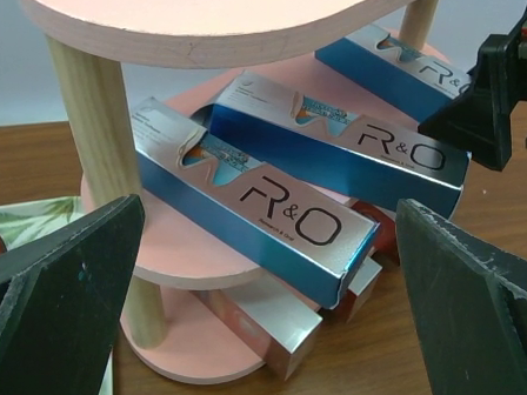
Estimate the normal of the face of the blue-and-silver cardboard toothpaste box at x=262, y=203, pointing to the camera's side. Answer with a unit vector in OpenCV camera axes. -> (0.07, -0.64, -0.77)
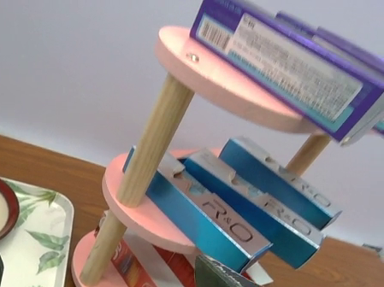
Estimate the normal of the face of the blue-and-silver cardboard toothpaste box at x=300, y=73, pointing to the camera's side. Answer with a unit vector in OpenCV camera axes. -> (-0.66, 0.09, -0.75)
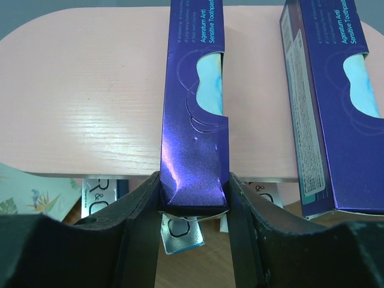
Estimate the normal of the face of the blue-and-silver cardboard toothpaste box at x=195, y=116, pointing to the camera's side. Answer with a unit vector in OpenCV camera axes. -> (-0.02, -0.36, -0.93)
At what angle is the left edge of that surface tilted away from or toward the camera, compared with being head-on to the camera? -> 0°.
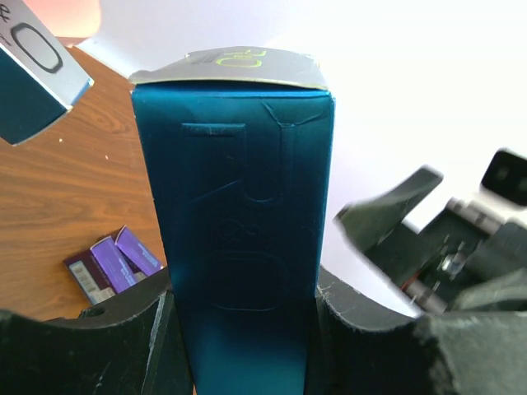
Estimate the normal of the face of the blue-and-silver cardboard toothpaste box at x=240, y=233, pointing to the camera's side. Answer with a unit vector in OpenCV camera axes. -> (-0.05, 0.46, -0.89)
